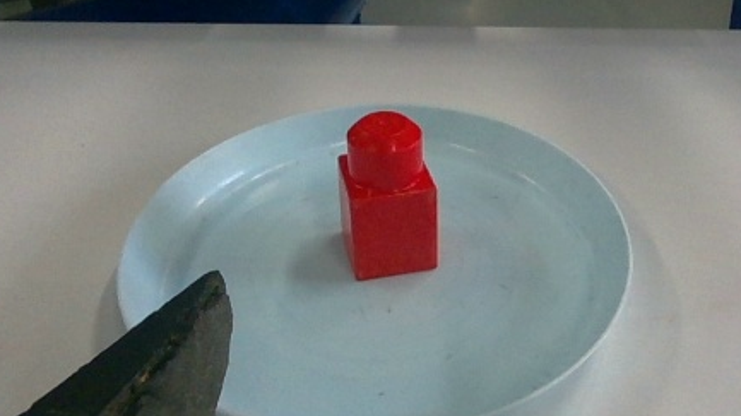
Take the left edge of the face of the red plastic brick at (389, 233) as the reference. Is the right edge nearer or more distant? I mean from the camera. More distant
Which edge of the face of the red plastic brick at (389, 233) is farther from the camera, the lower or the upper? Lower
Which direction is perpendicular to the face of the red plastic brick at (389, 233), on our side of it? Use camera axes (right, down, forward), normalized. x=0.16, y=0.61, z=-0.78
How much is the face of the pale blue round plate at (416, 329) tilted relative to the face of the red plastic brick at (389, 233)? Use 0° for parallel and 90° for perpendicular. 89°
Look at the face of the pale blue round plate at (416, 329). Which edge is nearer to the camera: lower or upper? Lower
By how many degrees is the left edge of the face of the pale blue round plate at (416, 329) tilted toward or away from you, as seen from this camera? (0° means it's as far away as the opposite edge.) Away by 1°
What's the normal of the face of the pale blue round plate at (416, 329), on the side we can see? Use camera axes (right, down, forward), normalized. x=-0.05, y=-0.77, z=-0.64
